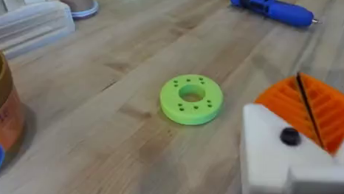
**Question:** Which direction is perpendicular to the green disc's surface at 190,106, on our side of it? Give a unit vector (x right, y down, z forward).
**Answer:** x=-0.02, y=-0.72, z=-0.69

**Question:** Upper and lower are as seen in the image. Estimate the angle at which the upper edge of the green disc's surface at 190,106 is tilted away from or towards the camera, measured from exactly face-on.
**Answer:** 44 degrees away

